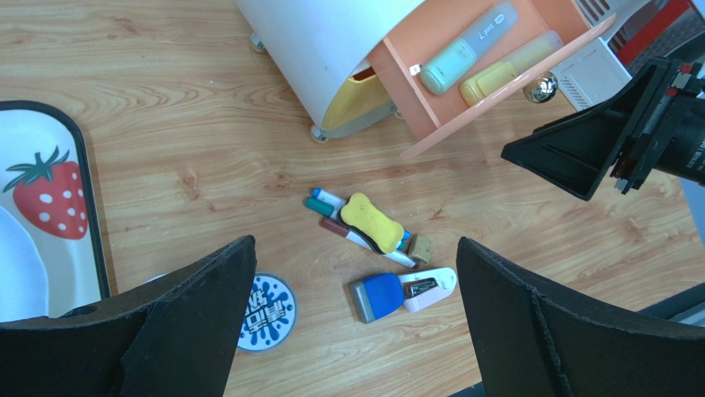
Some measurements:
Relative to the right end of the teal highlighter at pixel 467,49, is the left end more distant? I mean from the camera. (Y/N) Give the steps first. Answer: Ends: left 426,86; right 514,7
Axis, right to left (right, down, forward): (-0.65, 0.64, -0.42)
Result: N
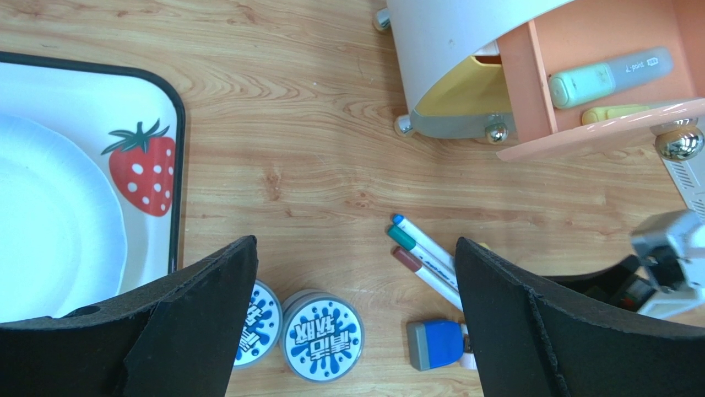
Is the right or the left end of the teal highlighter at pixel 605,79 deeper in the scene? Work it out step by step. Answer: Ends: right 672,58; left 550,95
Axis, left to right (right, down, forward): (0.88, -0.31, 0.36)
Result: Right
